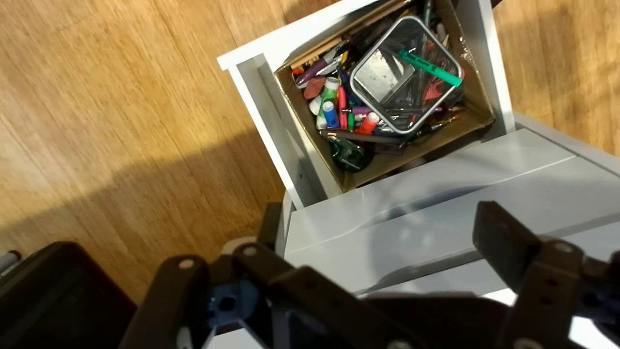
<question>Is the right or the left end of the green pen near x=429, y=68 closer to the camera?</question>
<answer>The left end</answer>
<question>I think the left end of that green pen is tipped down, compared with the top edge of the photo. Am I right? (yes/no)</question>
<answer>No</answer>
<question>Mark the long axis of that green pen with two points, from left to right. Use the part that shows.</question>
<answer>x=399, y=52 and x=460, y=84</answer>
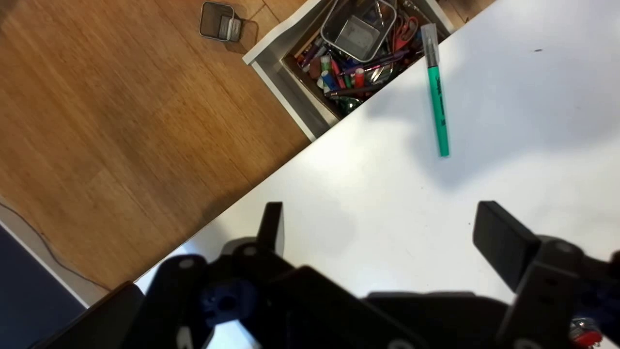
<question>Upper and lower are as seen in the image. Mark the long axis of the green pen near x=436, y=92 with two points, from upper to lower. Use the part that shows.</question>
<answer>x=427, y=24 and x=445, y=156</answer>
